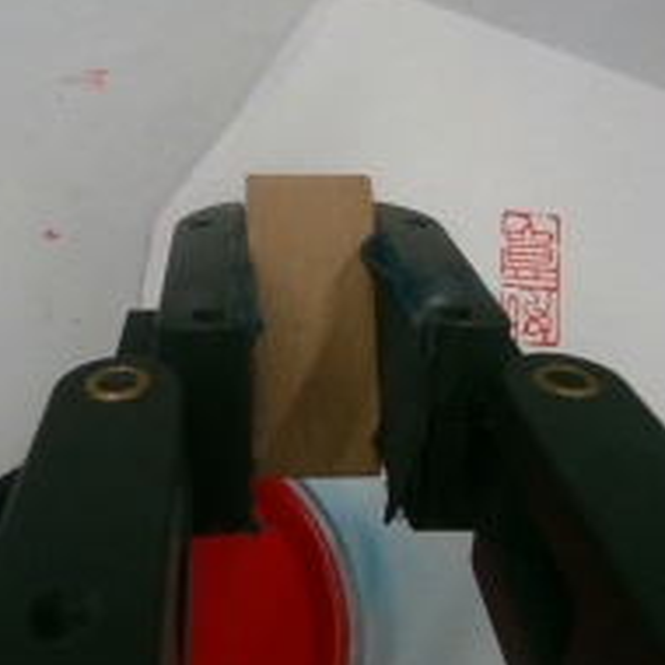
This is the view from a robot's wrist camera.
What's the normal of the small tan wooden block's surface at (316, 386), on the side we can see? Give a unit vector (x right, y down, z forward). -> x=0.16, y=0.06, z=-0.99
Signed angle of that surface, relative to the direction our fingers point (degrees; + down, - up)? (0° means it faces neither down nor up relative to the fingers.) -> -15
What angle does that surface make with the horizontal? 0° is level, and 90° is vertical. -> 21 degrees
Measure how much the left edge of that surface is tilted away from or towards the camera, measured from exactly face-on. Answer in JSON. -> {"direction": "towards", "degrees": 8}
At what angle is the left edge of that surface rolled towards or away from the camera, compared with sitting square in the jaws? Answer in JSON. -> {"direction": "towards", "degrees": 4}
